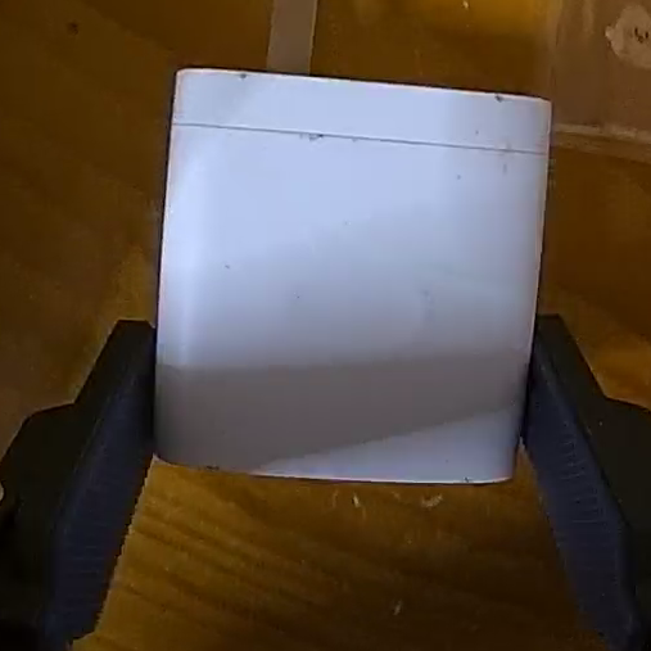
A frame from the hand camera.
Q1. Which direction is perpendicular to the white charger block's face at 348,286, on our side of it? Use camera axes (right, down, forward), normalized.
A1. (0.01, 0.21, -0.98)

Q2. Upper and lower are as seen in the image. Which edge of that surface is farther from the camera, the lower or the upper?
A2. Lower.

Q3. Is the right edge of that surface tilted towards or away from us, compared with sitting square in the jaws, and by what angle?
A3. 0 degrees.

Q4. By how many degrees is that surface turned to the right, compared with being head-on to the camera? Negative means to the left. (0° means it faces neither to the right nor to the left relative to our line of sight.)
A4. 2

